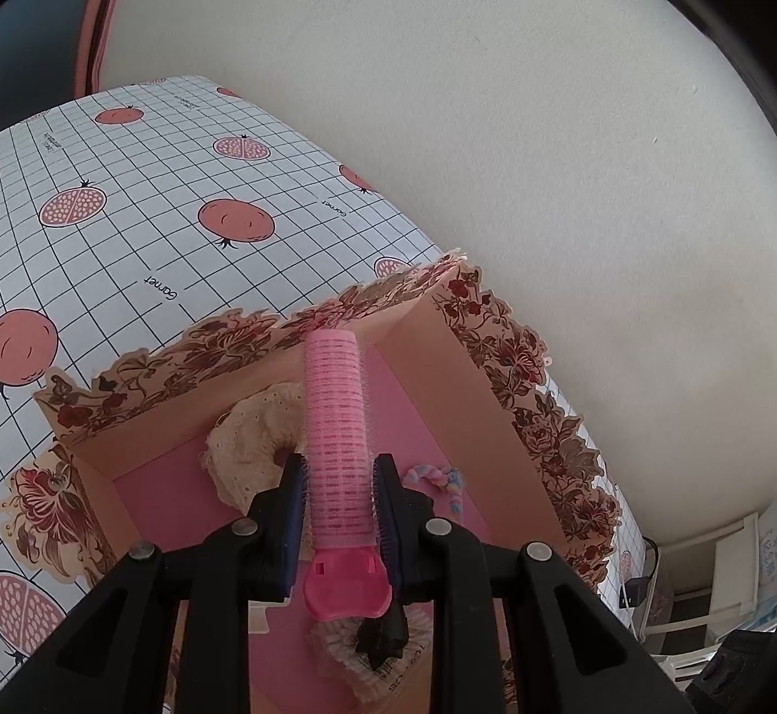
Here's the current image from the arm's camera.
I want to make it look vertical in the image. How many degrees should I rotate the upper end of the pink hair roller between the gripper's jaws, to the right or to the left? turn it 4 degrees right
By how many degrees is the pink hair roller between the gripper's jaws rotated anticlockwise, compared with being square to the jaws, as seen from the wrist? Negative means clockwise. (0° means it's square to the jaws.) 5
